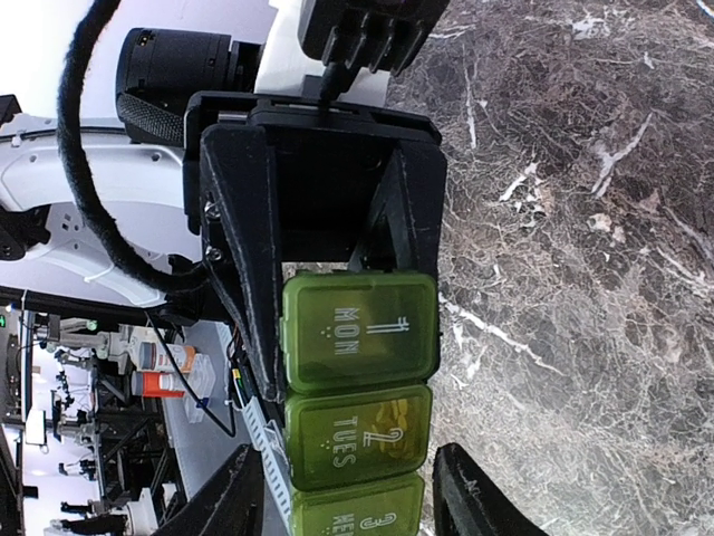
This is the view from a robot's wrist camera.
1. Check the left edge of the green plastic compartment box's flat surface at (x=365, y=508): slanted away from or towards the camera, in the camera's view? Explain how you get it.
Normal (right, down, forward): [0.37, 0.04, -0.93]
Result: Towards.
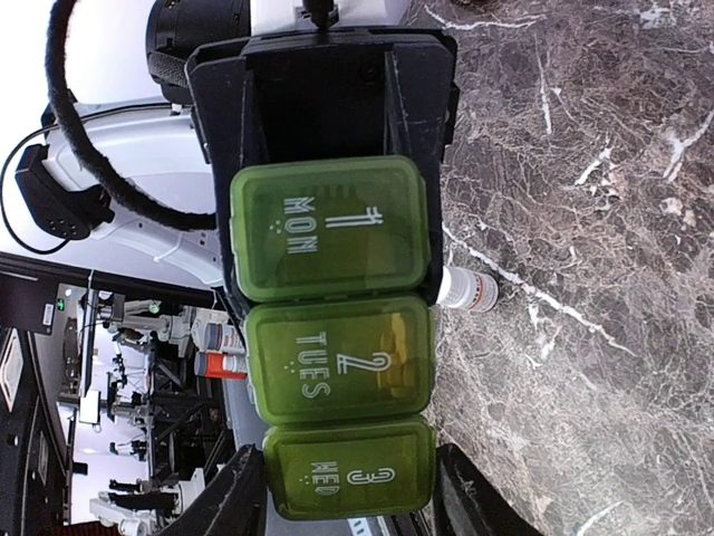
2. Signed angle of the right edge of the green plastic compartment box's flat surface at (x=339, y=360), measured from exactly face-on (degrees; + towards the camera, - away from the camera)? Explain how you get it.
Normal (right, down, forward): [0.10, 0.10, -0.99]
Result: -3
